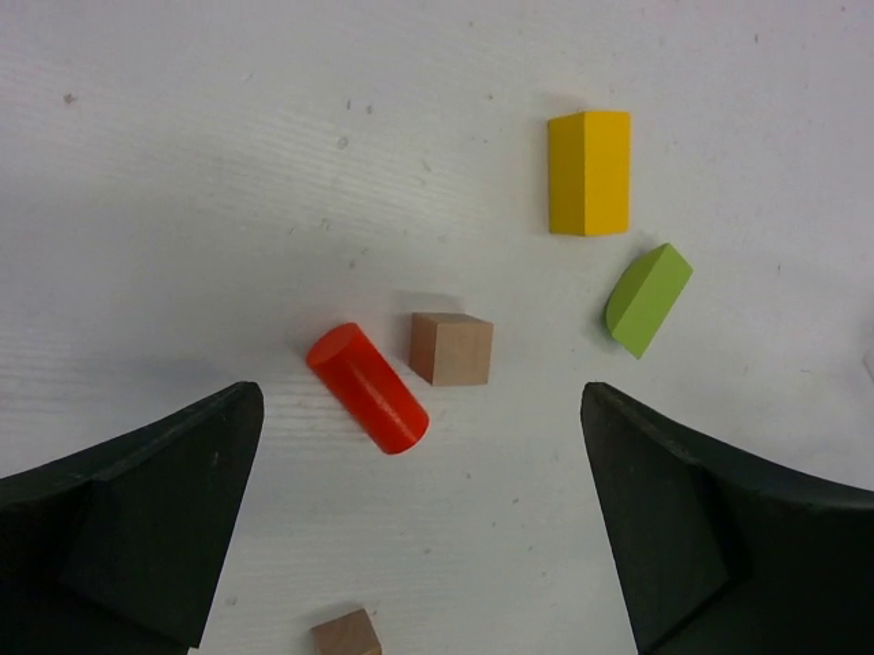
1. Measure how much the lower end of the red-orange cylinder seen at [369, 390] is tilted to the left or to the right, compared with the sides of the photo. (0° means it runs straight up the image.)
right by 39°
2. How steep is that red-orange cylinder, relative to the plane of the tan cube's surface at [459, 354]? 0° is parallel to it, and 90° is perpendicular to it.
1°
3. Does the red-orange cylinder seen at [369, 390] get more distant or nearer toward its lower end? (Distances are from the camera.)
more distant
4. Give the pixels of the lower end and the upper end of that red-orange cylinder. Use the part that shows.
[413, 444] and [324, 335]
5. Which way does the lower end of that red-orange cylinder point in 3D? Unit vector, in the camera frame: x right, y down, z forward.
(0.54, 0.76, 0.36)
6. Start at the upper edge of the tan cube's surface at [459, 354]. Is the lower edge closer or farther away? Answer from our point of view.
farther away
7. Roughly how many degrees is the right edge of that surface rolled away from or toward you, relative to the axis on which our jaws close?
away by 23°
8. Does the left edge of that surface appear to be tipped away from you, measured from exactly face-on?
nope
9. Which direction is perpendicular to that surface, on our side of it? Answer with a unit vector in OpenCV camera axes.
(0.39, 0.18, -0.90)
